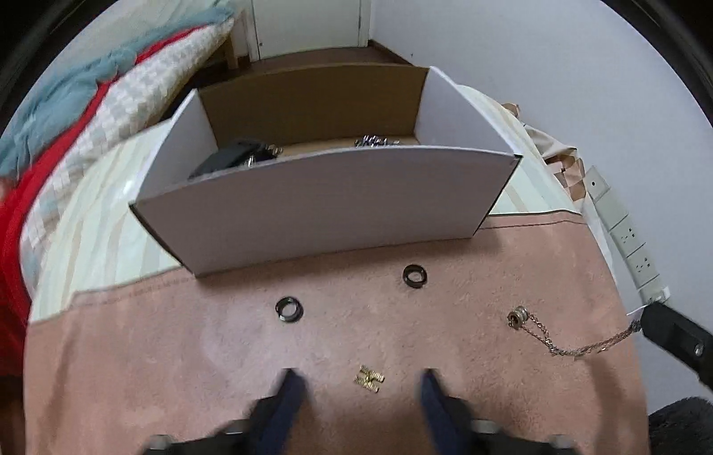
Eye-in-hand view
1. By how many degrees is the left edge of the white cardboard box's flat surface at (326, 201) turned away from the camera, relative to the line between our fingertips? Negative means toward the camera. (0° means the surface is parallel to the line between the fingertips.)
-11
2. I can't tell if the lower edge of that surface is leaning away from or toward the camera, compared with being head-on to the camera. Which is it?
away
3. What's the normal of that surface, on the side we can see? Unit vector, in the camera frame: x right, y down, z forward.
[0.18, 0.79, -0.59]
